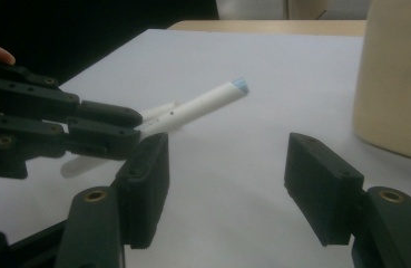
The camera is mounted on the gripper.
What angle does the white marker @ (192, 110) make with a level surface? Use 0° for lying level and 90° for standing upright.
10°.

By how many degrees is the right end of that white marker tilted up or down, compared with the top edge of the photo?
24° up.

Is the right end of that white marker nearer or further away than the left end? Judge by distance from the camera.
Nearer.

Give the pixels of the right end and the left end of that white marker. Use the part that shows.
(246, 86) and (138, 135)

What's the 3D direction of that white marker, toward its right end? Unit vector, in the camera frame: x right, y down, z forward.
[0.90, -0.38, -0.22]

